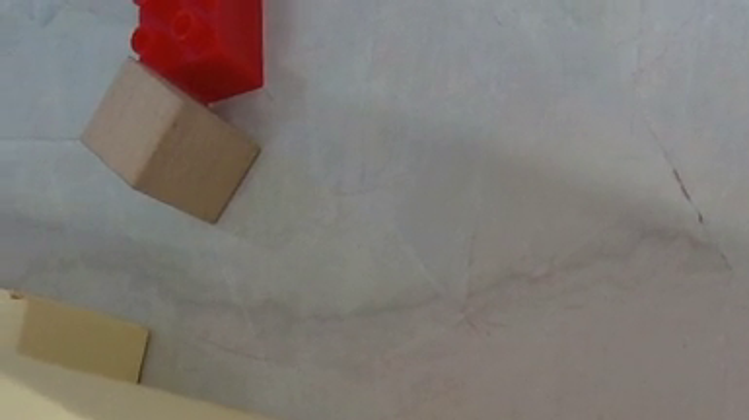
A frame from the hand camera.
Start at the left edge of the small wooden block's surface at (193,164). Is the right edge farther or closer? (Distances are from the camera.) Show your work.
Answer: Normal (right, down, forward): x=0.58, y=0.45, z=-0.68
Result: farther
